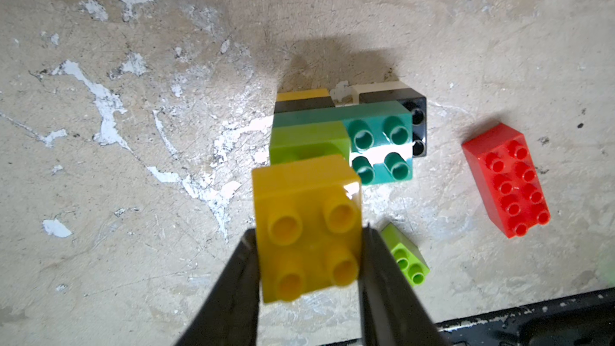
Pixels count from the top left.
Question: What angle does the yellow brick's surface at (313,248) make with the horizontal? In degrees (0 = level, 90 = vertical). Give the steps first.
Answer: Normal (right, down, forward): (0.12, 0.27, -0.96)
Up: (0.06, 0.47, -0.88)
Result: 13°.

